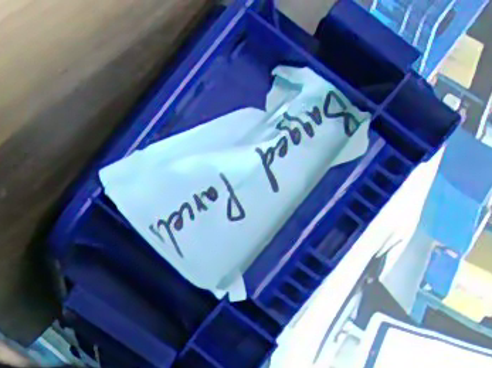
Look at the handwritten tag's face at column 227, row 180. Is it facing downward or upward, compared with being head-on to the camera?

Up

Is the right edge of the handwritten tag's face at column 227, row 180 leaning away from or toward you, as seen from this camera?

Away

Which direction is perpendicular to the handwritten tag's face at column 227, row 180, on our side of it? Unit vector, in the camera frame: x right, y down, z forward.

[0.29, -0.33, -0.90]

